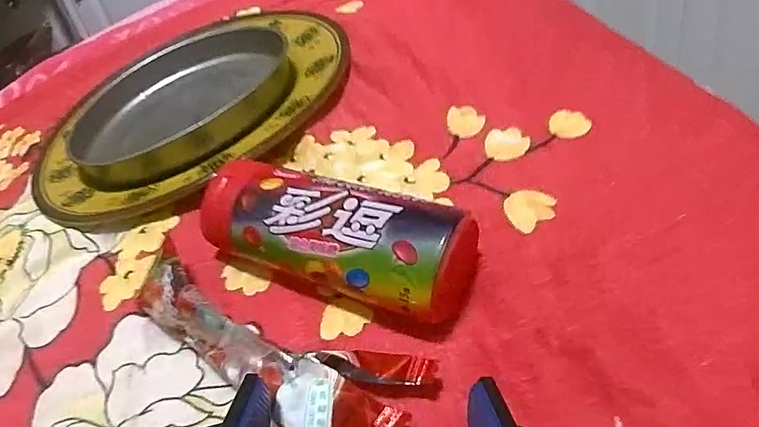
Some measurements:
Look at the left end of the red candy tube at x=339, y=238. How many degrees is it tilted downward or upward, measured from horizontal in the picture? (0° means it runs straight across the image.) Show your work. Ends: left x=205, y=201; right x=474, y=277
Result: Up by 16°
